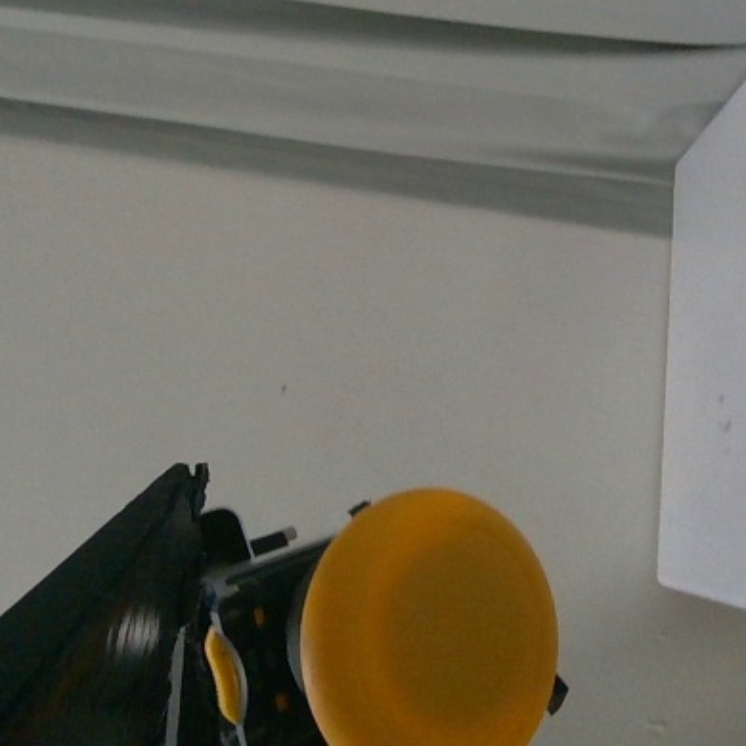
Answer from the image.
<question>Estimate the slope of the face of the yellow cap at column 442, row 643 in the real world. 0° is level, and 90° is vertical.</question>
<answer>81 degrees</answer>
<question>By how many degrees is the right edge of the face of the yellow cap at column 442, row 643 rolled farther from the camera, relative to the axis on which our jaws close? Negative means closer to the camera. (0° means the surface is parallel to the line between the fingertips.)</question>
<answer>12</answer>
